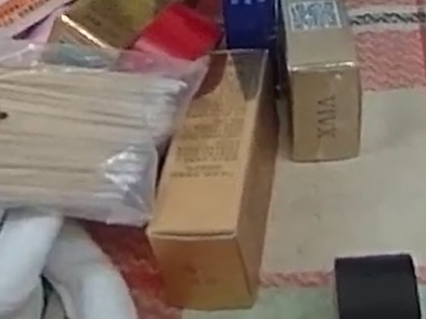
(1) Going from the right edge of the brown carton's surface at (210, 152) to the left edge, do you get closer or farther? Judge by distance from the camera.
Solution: Farther.
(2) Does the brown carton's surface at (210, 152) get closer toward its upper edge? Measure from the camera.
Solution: Nope.
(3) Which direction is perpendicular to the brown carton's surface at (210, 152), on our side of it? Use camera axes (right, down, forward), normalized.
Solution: x=-0.12, y=-0.73, z=-0.68
